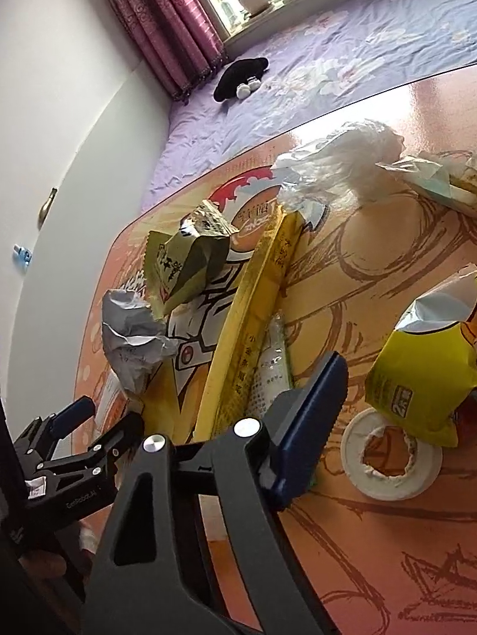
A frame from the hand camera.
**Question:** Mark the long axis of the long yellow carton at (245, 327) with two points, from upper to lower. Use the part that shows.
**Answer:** (293, 210) and (213, 448)

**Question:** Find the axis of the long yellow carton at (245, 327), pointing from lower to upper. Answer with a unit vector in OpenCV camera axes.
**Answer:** [0.36, -0.87, 0.35]

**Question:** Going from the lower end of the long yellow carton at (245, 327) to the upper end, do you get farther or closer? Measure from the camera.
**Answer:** farther

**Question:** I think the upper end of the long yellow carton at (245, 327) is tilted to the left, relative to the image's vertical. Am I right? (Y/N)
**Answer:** N

